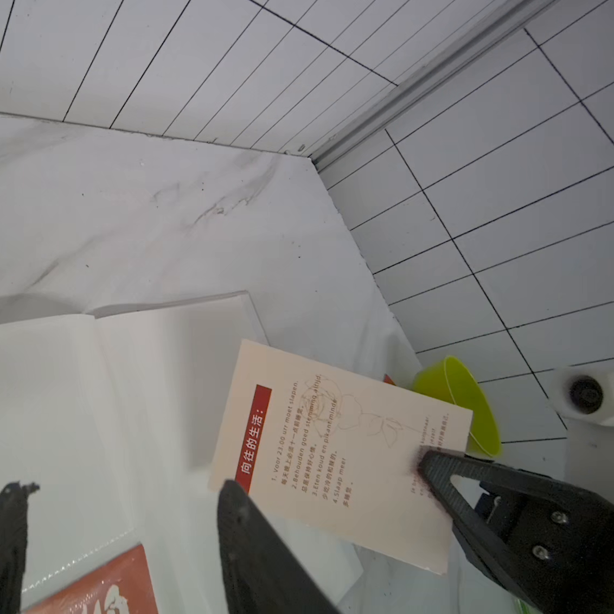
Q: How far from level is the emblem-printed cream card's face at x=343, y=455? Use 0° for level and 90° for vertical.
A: 37°.
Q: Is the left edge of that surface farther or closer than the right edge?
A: Closer.
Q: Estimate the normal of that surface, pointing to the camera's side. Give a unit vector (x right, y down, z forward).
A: (0.45, -0.11, -0.89)
